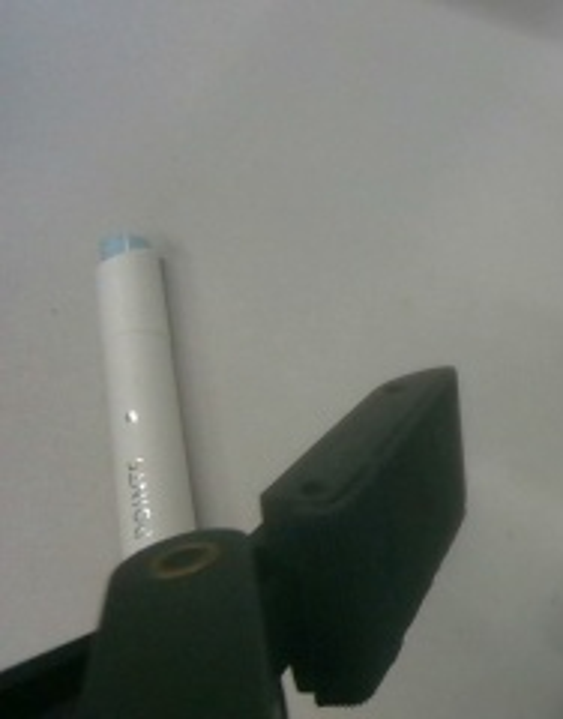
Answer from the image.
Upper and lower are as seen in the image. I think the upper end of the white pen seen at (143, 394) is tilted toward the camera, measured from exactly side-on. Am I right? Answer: no
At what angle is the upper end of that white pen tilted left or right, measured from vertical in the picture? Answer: 7 deg left
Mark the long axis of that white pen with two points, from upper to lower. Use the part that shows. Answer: (124, 237) and (161, 548)
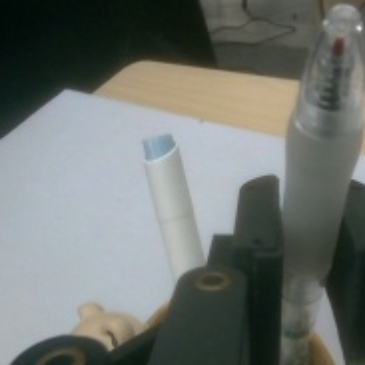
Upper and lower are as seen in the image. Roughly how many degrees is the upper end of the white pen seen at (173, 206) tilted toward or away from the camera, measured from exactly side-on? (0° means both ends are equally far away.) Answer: 8 deg toward
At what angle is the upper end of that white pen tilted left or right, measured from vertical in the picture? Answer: 13 deg left
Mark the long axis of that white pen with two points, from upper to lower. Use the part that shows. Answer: (156, 135) and (189, 276)
